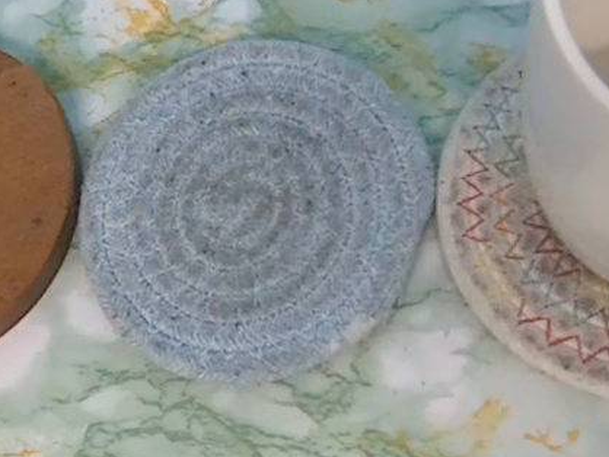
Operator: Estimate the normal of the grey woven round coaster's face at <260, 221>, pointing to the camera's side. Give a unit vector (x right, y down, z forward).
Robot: [-0.07, -0.37, -0.93]
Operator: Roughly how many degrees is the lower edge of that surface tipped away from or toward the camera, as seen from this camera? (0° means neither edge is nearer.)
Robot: 22° toward
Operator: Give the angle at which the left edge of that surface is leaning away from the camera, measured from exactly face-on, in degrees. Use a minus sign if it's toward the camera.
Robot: 7
